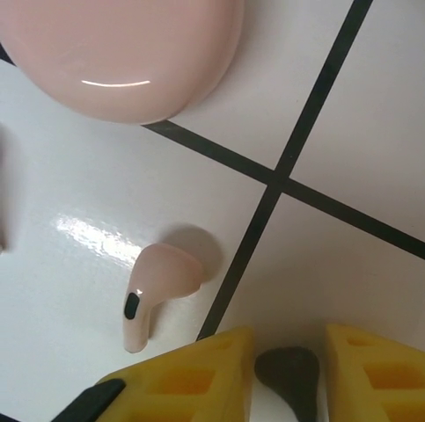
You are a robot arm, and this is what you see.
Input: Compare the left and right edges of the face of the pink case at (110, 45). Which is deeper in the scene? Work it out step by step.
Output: Normal (right, down, forward): (-0.20, 0.12, -0.97)
Result: left
